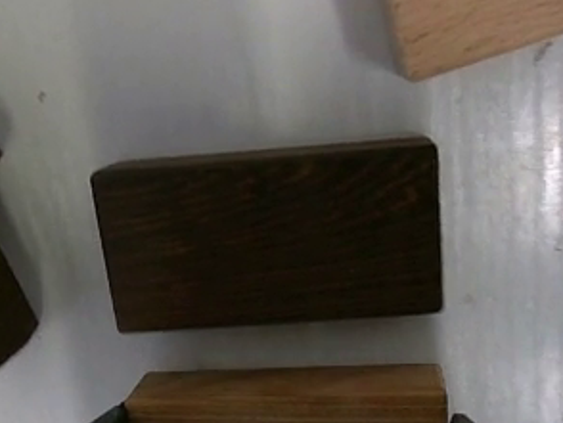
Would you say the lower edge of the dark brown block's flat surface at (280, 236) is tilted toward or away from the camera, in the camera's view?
Away from the camera.
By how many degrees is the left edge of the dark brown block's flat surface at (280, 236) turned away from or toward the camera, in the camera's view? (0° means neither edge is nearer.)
Away from the camera by 6°.
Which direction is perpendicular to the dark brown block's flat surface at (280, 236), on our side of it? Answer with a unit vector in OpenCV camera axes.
x=-0.10, y=0.17, z=-0.98
